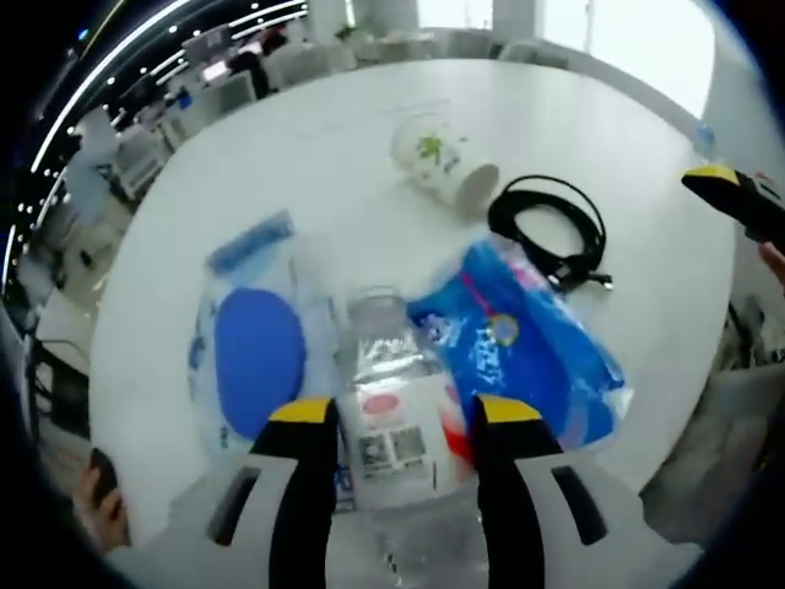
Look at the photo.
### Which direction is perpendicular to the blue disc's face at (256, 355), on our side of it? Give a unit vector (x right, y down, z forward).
(-0.12, -0.49, -0.87)

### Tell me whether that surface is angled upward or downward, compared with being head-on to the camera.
up

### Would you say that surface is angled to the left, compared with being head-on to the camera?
yes

